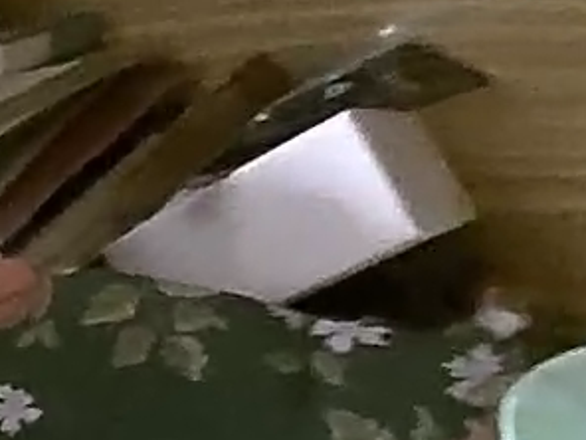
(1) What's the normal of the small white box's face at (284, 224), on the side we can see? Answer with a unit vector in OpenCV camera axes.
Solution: x=-0.20, y=0.11, z=-0.97
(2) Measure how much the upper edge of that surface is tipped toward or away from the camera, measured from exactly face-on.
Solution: 7° toward.
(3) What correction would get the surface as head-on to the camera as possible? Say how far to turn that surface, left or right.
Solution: Turn it 12° right.
